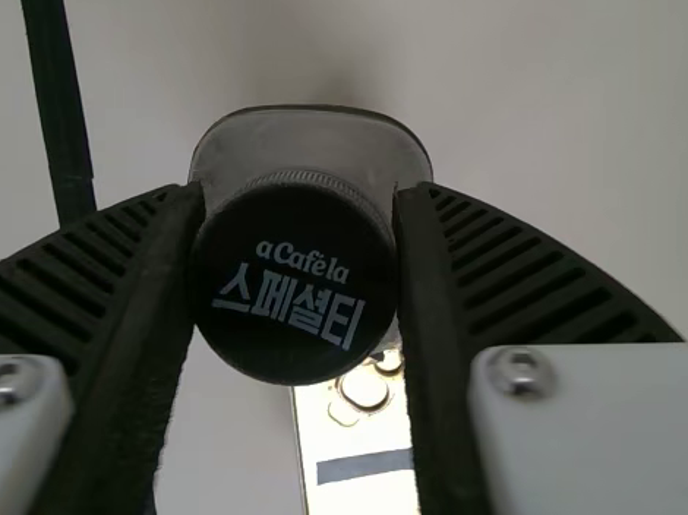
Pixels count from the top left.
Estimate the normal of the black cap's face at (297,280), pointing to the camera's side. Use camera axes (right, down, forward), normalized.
[-0.04, 0.21, -0.98]
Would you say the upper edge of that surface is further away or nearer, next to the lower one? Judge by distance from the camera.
Nearer.
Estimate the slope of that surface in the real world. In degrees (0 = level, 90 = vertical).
6°.
